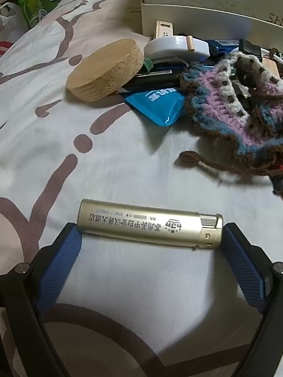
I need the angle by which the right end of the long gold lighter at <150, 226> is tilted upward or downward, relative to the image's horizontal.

downward by 8°

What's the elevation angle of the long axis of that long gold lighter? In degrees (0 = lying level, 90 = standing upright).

0°

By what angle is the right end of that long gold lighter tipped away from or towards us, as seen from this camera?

towards us by 1°

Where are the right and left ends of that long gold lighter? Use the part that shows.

<222, 234> and <78, 213>

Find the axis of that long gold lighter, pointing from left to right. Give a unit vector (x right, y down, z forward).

(0.99, 0.14, -0.08)

